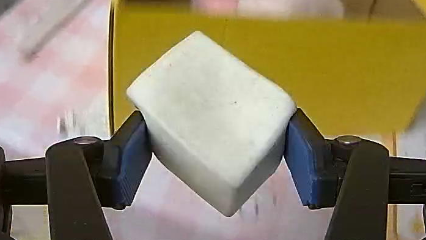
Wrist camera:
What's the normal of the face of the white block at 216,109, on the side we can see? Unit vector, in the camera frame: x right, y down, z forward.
[0.04, -0.52, -0.85]
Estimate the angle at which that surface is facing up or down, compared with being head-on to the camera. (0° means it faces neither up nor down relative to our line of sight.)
33 deg up.
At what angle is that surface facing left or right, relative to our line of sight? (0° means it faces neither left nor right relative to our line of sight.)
3 deg right.
